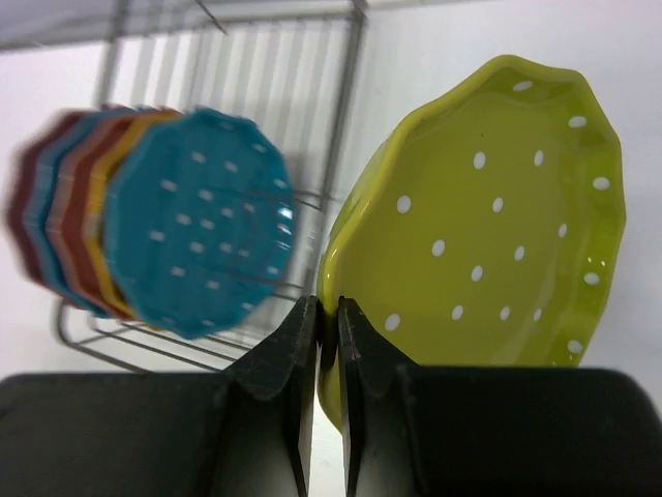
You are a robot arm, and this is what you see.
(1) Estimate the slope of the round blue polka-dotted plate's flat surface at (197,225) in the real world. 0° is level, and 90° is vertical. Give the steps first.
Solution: Normal (right, down, forward): x=0.79, y=0.11, z=-0.61
Up: x=-0.32, y=-0.08, z=-0.94
Result: 72 deg
